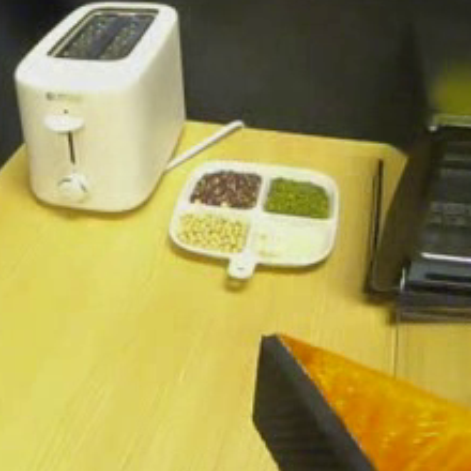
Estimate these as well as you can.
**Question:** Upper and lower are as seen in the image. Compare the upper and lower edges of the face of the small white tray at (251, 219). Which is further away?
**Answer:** the upper edge

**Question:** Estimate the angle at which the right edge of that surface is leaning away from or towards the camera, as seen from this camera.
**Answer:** away from the camera by 5 degrees

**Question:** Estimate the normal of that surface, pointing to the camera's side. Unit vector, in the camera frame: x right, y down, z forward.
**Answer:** [0.04, -0.69, -0.72]

